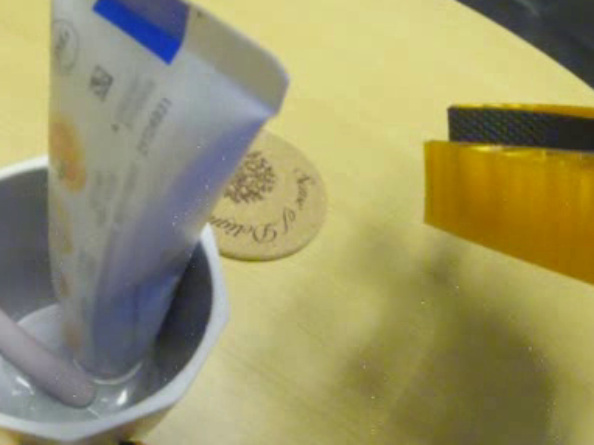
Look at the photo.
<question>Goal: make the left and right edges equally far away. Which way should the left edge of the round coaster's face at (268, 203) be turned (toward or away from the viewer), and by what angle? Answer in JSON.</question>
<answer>{"turn": "away", "degrees": 21}</answer>
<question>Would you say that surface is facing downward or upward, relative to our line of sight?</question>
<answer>up</answer>
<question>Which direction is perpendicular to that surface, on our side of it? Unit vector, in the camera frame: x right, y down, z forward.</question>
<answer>(0.35, -0.50, -0.79)</answer>
